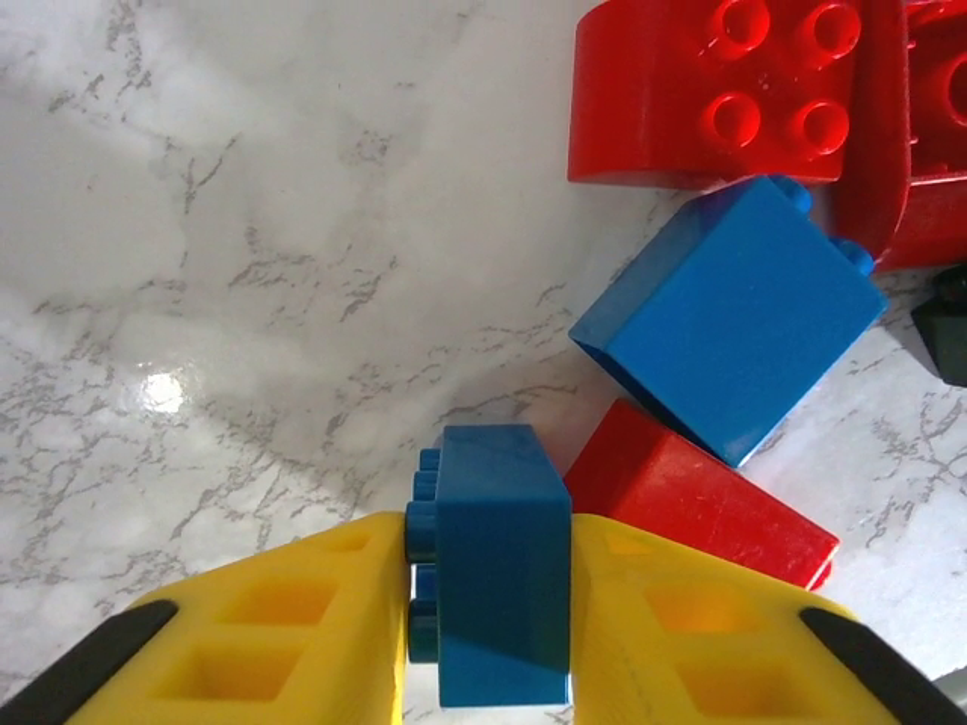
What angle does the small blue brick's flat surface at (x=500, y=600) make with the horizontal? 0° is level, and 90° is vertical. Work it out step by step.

Normal (right, down, forward): [-0.02, 0.11, -0.99]
Up: [0.06, 0.12, -0.99]
Result: 4°

